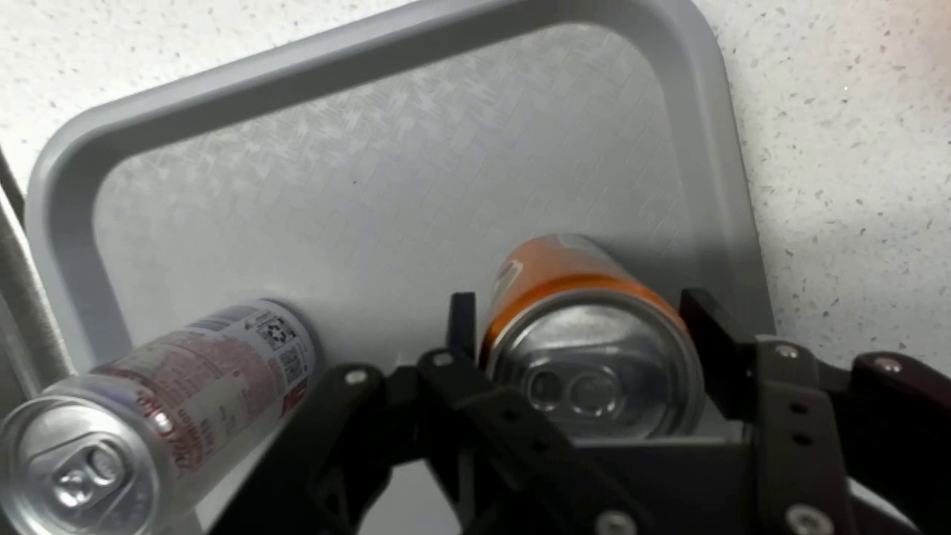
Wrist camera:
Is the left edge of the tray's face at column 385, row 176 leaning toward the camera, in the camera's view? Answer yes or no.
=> no
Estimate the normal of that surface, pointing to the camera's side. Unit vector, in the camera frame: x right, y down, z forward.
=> (-0.11, 0.19, -0.98)
